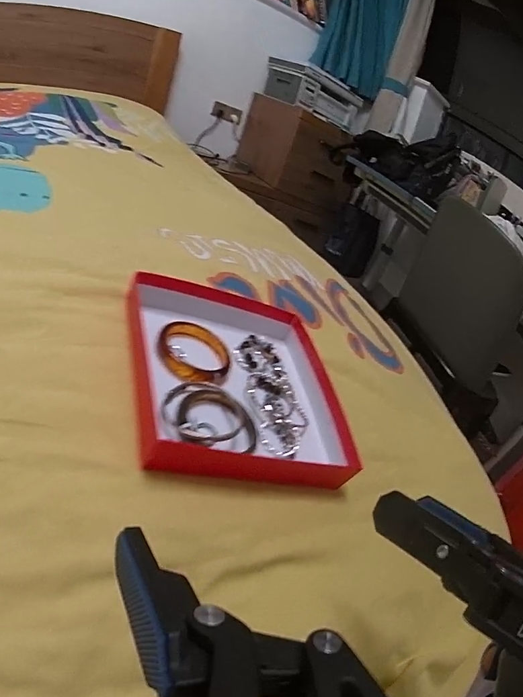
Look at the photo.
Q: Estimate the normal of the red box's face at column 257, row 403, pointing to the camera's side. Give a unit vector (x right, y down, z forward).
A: [0.49, -0.71, -0.51]
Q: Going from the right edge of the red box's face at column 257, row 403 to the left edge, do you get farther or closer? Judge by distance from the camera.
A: closer
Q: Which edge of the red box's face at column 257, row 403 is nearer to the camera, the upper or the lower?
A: lower
